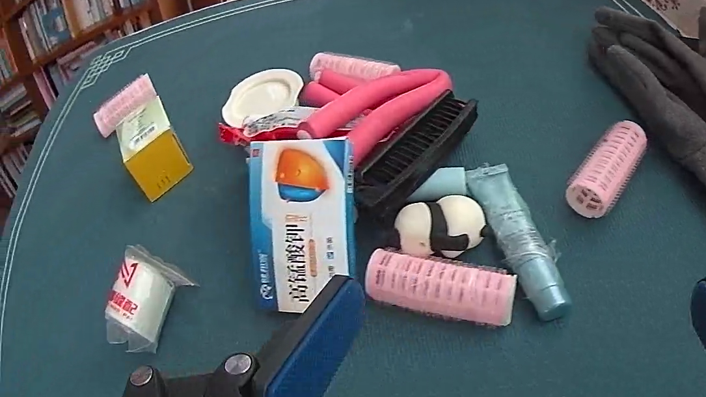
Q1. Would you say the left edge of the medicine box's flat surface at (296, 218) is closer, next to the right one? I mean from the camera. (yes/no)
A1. No.

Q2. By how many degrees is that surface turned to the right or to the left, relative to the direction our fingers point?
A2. Right by 12 degrees.

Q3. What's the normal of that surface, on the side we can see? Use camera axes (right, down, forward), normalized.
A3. [-0.22, -0.04, -0.98]

